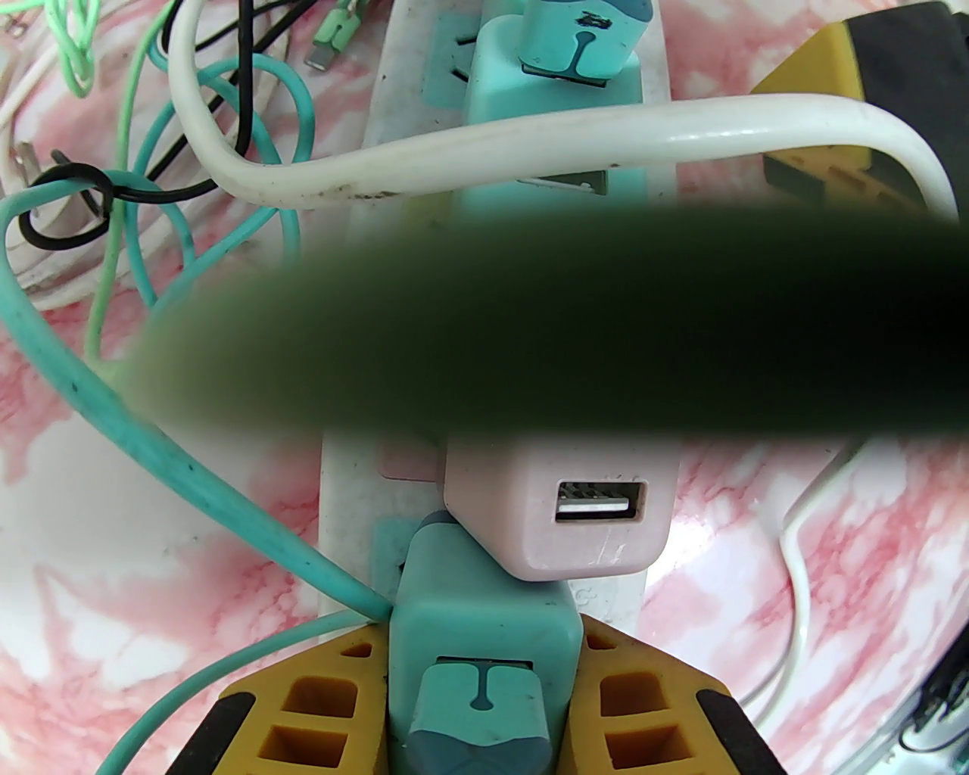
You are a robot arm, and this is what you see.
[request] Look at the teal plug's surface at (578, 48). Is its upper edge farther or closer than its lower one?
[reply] closer
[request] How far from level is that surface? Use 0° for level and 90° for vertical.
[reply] 75°
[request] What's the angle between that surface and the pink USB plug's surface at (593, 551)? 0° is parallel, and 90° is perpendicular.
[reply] 73°
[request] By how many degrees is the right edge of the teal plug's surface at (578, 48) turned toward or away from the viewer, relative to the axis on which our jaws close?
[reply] 6° toward
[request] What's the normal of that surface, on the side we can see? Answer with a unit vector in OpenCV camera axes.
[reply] [-0.08, 0.96, -0.27]
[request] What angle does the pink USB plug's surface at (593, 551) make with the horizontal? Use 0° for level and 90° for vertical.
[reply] 6°
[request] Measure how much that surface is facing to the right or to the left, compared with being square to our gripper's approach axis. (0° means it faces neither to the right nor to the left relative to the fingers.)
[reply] 2° left
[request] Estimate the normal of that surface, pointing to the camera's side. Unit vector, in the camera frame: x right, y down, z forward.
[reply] [0.06, 0.02, -1.00]
